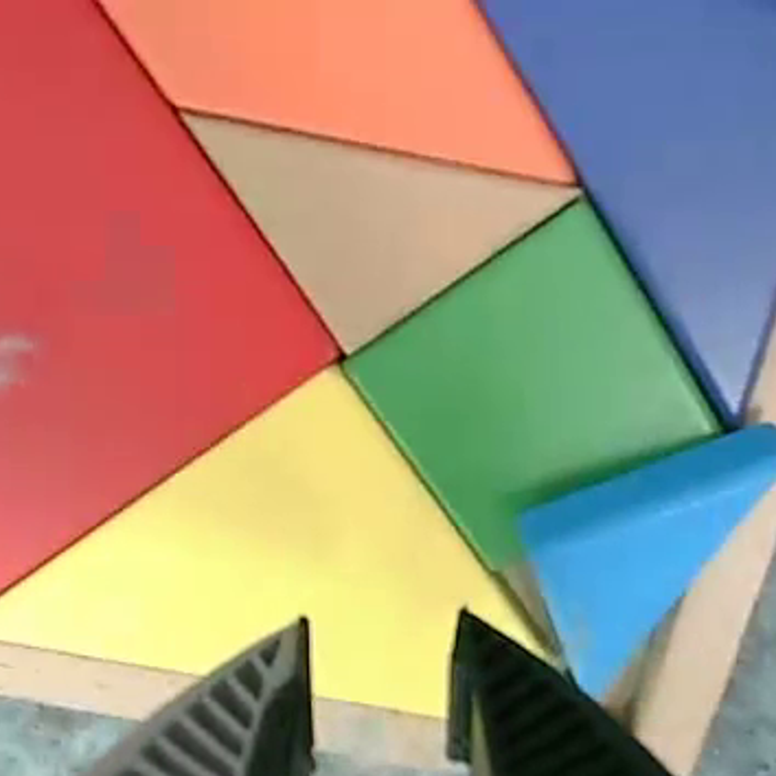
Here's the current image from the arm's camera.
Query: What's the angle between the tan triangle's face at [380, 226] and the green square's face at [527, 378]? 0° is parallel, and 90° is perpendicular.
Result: 3°
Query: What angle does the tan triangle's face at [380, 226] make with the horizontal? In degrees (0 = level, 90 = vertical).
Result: 4°
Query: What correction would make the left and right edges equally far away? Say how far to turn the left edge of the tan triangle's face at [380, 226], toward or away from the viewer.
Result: Turn it 3° toward the viewer
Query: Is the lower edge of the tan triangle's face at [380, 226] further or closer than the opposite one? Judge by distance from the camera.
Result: Further
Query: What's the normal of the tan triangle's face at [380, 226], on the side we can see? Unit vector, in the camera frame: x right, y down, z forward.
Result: (-0.04, 0.31, -0.95)
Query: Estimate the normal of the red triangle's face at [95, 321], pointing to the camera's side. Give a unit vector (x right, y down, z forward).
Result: (-0.06, 0.35, -0.93)
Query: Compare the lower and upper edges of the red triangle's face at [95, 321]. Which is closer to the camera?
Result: The upper edge
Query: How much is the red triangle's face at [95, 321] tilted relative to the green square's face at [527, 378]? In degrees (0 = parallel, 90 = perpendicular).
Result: 2°
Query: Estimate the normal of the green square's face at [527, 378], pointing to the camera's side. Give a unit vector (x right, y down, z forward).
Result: (-0.03, 0.35, -0.94)
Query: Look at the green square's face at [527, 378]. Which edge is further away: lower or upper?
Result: The lower edge
